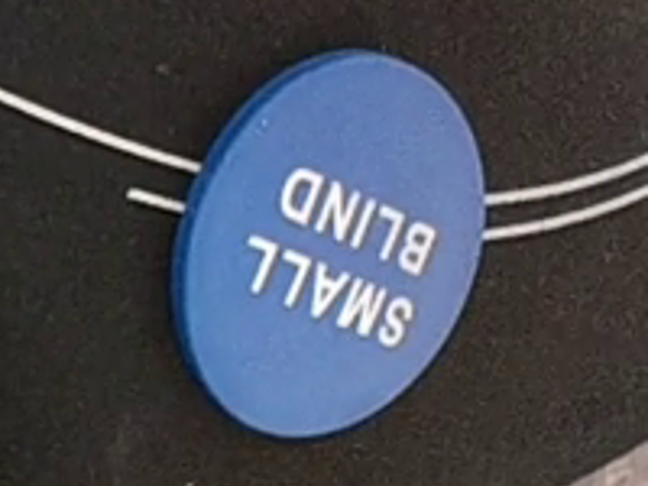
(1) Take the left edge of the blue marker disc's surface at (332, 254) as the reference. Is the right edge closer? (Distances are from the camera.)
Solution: no
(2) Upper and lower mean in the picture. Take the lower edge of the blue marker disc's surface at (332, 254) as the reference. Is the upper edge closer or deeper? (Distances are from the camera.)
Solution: closer
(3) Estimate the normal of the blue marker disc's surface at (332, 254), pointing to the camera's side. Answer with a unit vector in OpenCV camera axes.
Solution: [0.59, 0.26, -0.77]
